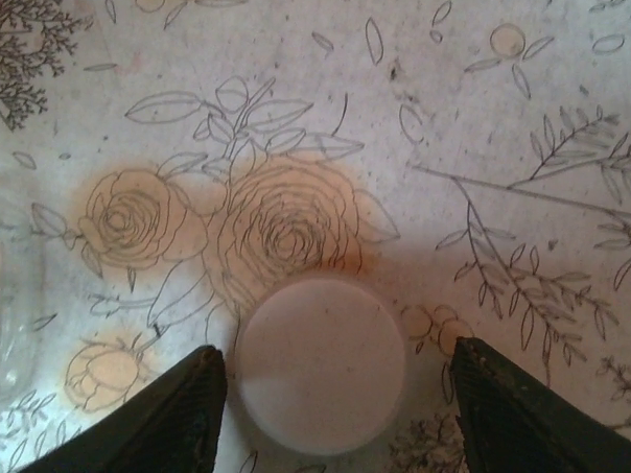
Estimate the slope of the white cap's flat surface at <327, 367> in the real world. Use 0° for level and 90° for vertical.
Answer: 1°
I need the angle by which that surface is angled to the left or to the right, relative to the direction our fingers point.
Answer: 3° left
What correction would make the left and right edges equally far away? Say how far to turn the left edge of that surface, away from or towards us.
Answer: turn it 4° towards us
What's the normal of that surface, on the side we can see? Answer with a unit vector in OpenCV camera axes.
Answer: [-0.09, -0.08, -0.99]
